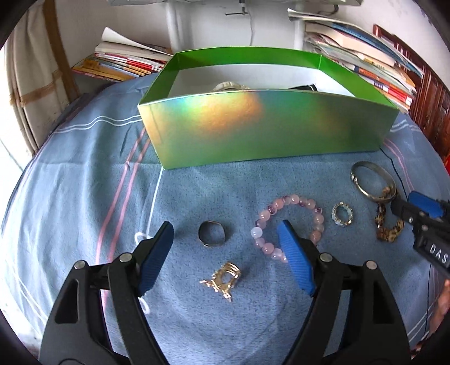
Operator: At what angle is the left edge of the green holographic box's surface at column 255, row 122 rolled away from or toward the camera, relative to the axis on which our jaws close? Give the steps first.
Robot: Normal (right, down, forward): x=0.10, y=0.82, z=-0.57
Line between the fingertips: x=1.00, y=0.01, z=0.01
Result: Toward the camera by 5 degrees
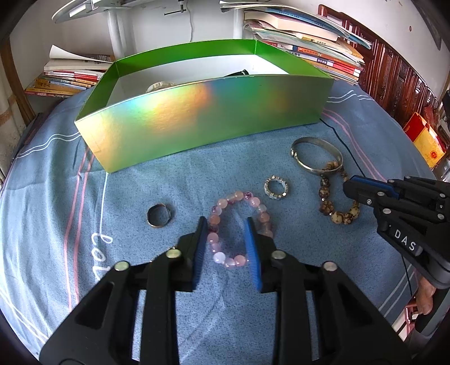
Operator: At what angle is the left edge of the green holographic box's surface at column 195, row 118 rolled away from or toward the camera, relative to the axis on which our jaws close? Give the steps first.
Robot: Normal (right, down, forward): x=0.34, y=0.80, z=-0.50
Line between the fingertips: x=1.00, y=0.01, z=0.01
Result: Toward the camera by 20 degrees
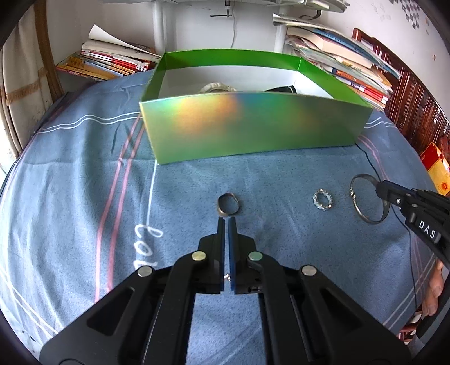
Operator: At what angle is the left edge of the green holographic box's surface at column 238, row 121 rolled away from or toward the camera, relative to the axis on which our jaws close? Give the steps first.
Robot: Normal (right, down, forward): x=0.20, y=0.81, z=-0.54
Line between the fingertips: x=1.00, y=0.01, z=0.01
Result: Toward the camera by 11 degrees
